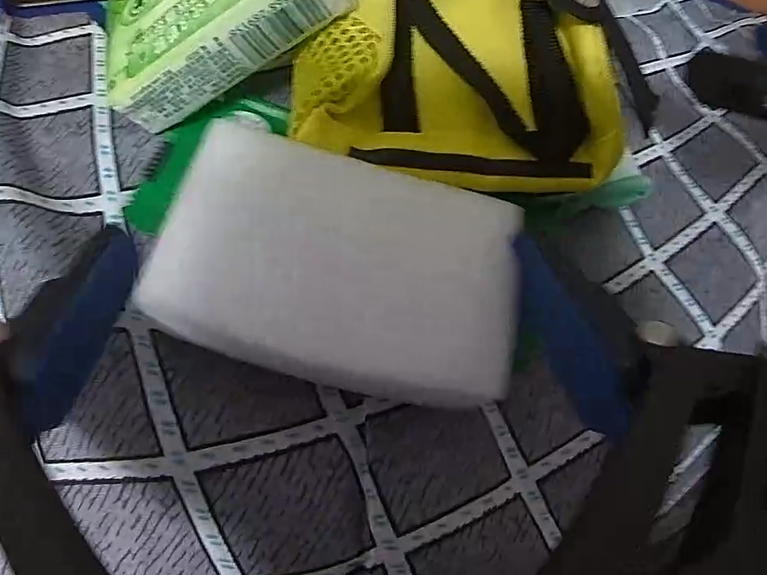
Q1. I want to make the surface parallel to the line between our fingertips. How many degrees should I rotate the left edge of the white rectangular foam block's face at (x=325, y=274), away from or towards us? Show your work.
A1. Normal (right, down, forward): x=0.23, y=-0.21, z=-0.95
Line between the fingertips: x=0.99, y=-0.02, z=0.13
Result: Turn it 6° away from us

